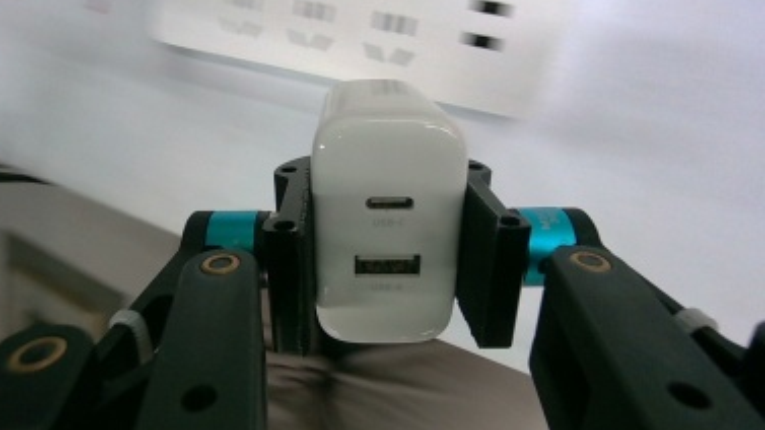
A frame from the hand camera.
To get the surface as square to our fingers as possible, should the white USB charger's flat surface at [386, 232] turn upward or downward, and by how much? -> turn it up by 2°
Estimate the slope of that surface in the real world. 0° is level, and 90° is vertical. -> 23°
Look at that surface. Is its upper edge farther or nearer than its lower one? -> nearer
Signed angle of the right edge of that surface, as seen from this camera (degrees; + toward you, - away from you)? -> -6
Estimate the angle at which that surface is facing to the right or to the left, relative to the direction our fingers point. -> left by 1°
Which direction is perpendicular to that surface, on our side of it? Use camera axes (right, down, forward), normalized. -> (0.08, 0.38, -0.92)
